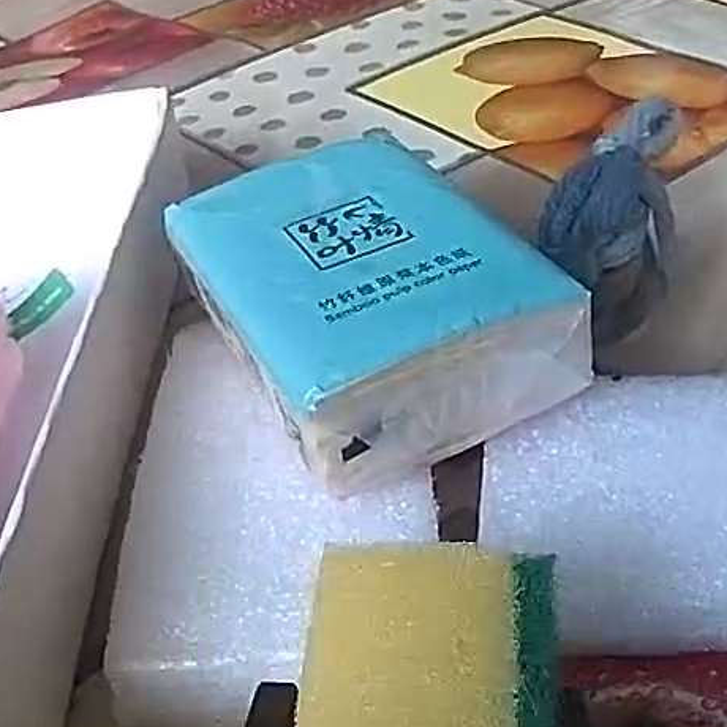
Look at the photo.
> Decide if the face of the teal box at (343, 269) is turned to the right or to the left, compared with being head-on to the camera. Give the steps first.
Normal (right, down, forward): [-0.14, -0.75, -0.64]
Result: Left
